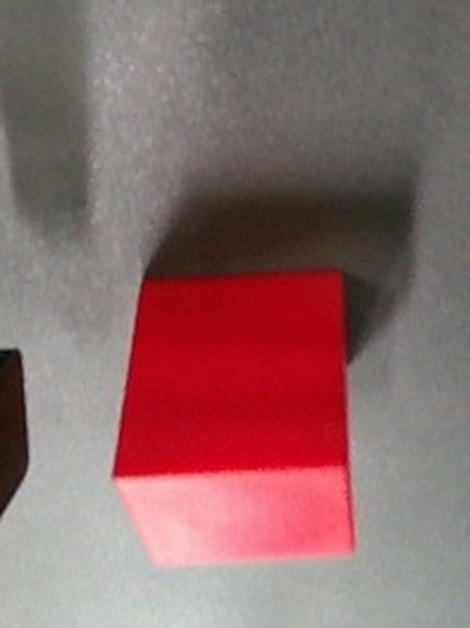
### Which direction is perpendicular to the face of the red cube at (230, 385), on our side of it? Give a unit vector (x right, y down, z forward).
(-0.13, -0.55, -0.82)

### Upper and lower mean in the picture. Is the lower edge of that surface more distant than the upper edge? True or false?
False.

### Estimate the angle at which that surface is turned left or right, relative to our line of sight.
9° left.

